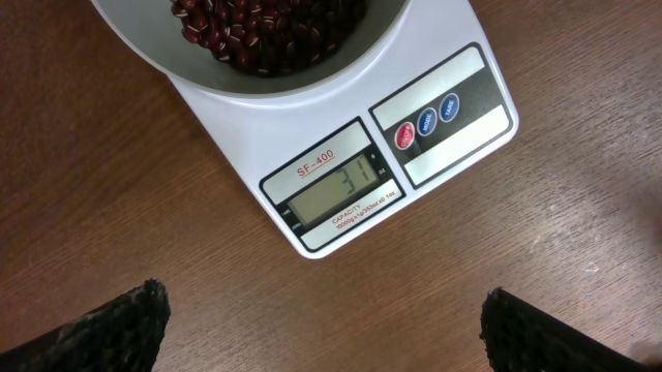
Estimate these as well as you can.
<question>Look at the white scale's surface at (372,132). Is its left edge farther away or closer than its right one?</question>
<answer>Closer</answer>
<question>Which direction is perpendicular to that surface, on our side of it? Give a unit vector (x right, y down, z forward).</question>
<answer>x=0.09, y=0.28, z=-0.95</answer>
